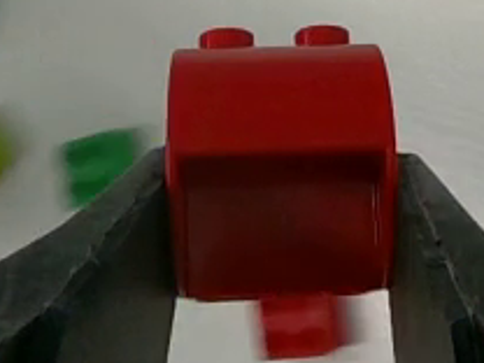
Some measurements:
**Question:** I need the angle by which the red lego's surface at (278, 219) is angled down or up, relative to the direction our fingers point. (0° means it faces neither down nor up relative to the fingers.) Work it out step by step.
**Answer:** Normal (right, down, forward): x=-0.02, y=0.37, z=-0.93
Fingers: x=0.06, y=-0.85, z=0.53
Result: 36 degrees up.

